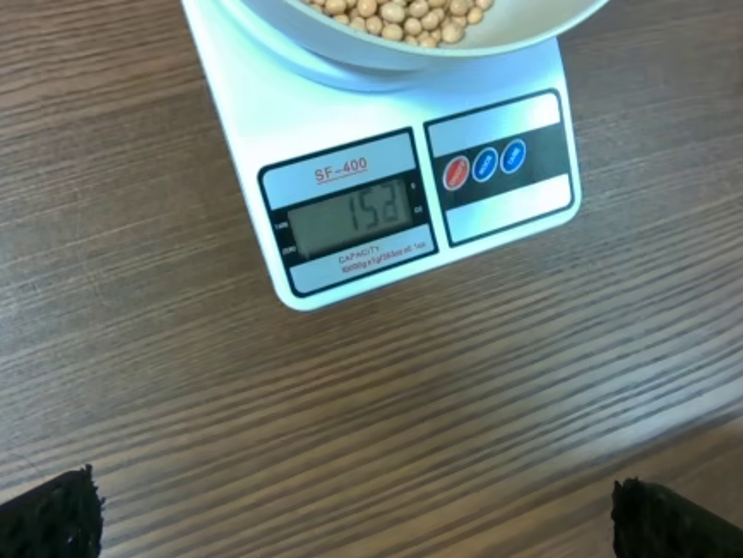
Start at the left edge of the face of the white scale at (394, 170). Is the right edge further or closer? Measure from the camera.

Further.

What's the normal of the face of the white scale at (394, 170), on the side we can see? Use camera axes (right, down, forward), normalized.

x=0.30, y=0.16, z=-0.94

